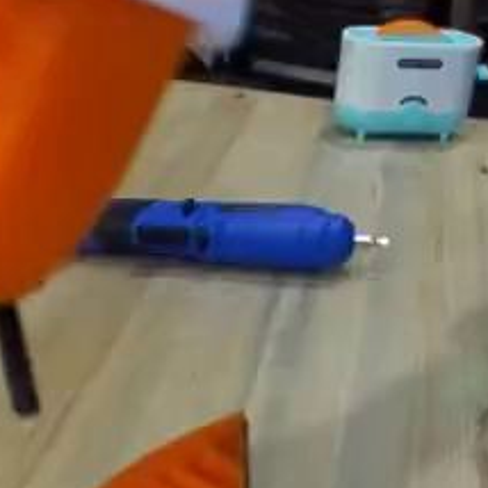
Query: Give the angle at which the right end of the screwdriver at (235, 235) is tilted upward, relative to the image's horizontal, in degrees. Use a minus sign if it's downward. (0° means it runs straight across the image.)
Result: -4
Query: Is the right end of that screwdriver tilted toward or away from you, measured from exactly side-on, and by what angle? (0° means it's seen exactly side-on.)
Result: 4° toward
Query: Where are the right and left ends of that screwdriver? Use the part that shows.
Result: (388, 244) and (81, 225)
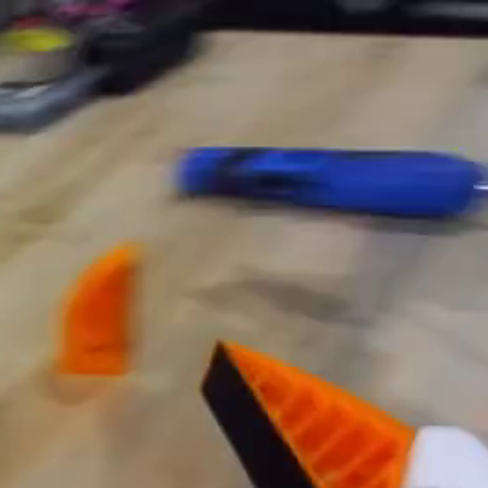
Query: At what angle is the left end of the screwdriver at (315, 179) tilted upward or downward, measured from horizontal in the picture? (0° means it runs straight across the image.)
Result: 4° up
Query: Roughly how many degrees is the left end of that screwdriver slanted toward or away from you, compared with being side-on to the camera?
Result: 8° away
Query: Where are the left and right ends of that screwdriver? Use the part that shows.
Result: (177, 169) and (484, 190)
